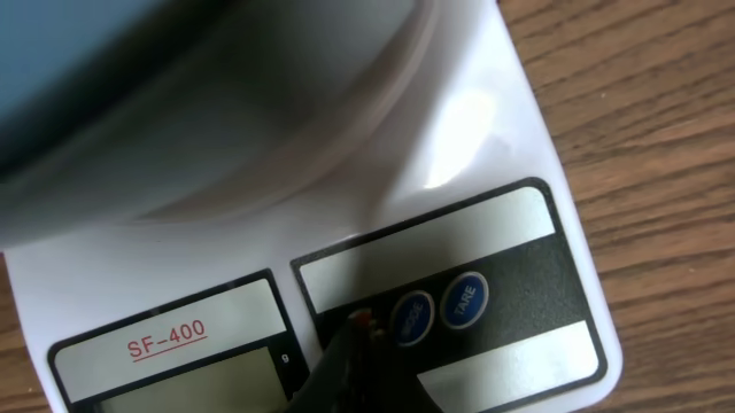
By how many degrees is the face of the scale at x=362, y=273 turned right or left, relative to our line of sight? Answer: 4° left.
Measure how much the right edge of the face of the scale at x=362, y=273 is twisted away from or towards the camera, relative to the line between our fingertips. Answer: 3° towards.
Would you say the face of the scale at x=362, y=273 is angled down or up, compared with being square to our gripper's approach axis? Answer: Up.
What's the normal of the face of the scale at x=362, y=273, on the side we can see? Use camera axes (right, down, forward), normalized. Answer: [-0.06, 0.02, -1.00]
